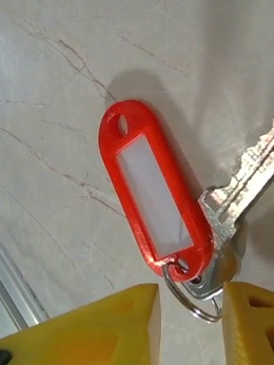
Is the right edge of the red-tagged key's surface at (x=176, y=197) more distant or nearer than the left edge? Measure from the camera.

Nearer.

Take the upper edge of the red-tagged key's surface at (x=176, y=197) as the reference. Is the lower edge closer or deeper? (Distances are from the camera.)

Deeper.

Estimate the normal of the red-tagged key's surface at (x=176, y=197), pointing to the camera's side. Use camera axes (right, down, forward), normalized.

[-0.71, 0.24, -0.66]

